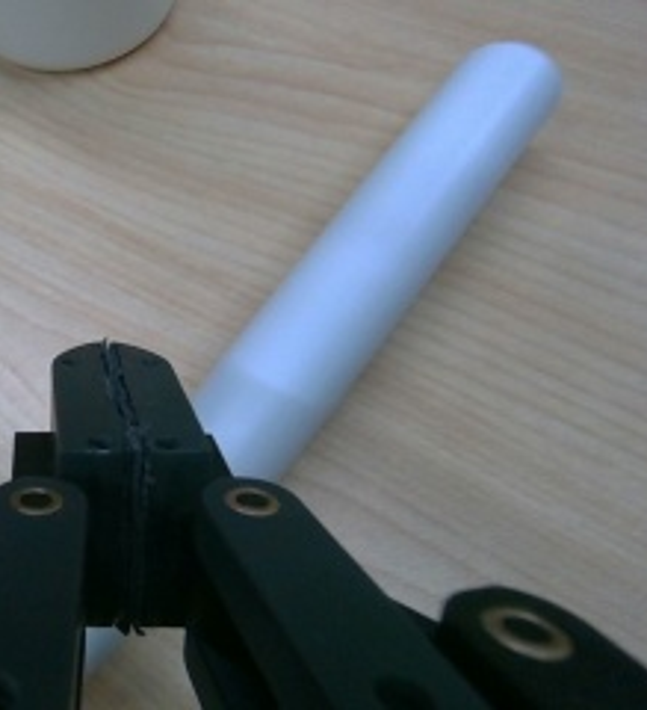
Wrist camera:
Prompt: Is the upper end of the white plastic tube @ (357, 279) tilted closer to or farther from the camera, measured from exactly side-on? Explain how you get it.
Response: Ends: upper (532, 47); lower (219, 461)
Axis, lower to upper (right, down, forward): (0.51, -0.74, 0.43)
Result: farther

